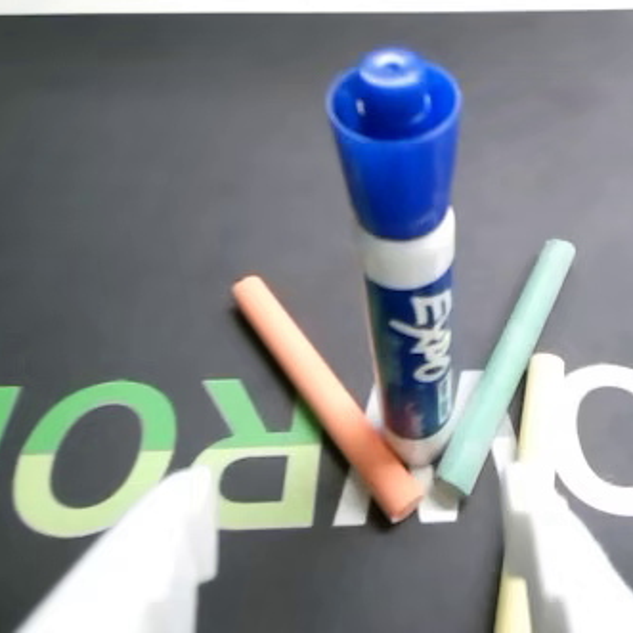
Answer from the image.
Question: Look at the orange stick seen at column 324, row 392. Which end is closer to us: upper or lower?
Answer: Lower.

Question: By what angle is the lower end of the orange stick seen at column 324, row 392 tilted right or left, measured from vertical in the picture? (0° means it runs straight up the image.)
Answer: Right by 36°.

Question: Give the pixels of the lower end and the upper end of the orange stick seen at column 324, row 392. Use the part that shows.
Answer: column 412, row 511 and column 241, row 279

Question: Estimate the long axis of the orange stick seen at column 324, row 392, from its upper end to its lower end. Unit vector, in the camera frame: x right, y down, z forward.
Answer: (0.54, 0.68, -0.50)

